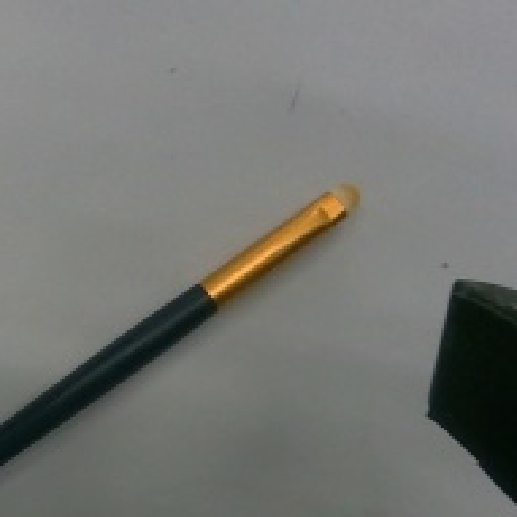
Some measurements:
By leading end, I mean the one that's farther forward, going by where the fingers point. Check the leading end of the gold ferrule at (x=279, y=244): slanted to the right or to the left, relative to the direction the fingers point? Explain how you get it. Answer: Ends: right (x=355, y=189); left (x=208, y=294)
Axis, left to right (right, down, forward): (0.77, -0.55, 0.32)
Fingers: (-0.20, -0.20, 0.96)
Result: Right.
